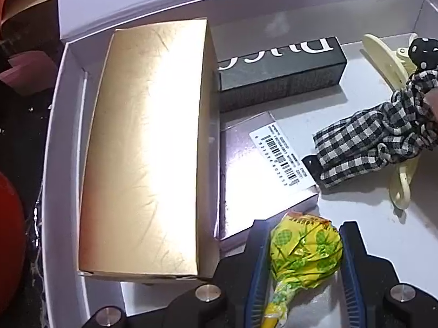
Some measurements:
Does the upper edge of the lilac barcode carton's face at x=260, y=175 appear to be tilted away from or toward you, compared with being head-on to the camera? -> Away from me
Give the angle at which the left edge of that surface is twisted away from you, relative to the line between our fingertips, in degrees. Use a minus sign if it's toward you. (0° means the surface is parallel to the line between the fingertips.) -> -1
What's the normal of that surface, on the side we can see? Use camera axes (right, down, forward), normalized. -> (-0.18, -0.43, -0.88)
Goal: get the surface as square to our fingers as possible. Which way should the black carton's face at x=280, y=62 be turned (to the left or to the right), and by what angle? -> Turn it 5° to the left
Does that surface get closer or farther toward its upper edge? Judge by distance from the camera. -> Farther
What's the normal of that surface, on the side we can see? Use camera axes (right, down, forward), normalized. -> (-0.14, -0.27, -0.95)
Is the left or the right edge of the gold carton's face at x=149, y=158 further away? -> The left edge
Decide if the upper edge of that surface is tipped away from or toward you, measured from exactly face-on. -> Away from me
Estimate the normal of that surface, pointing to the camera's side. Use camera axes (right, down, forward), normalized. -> (-0.15, -0.34, -0.93)
